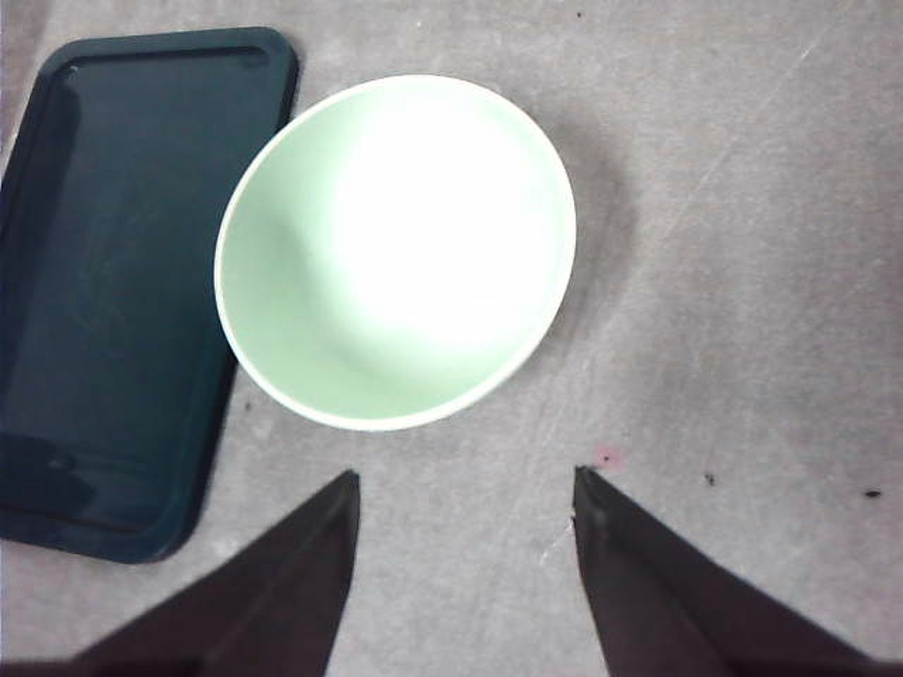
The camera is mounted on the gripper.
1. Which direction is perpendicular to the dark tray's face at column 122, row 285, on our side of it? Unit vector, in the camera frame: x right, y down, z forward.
(-0.24, -0.26, -0.94)
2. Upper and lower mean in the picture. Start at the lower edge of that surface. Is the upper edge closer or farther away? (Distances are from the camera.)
Farther away
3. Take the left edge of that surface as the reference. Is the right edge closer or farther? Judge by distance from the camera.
Closer
